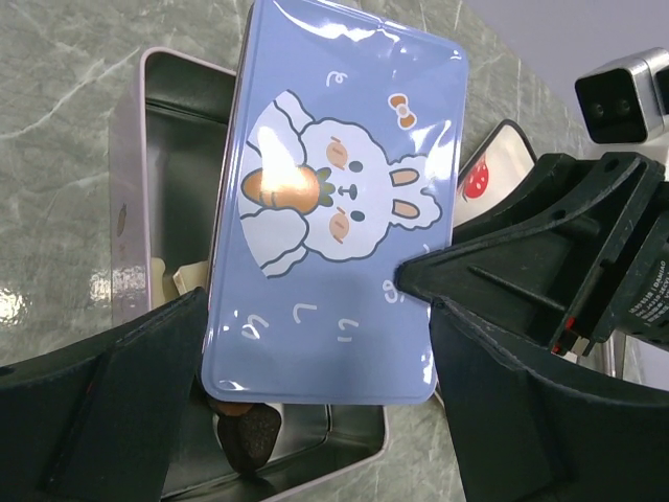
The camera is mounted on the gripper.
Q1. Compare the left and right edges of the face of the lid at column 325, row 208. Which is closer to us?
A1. the left edge

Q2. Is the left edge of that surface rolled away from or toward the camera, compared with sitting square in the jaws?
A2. toward

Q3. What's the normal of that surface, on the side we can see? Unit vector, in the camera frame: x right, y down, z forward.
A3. (0.31, -0.06, -0.95)

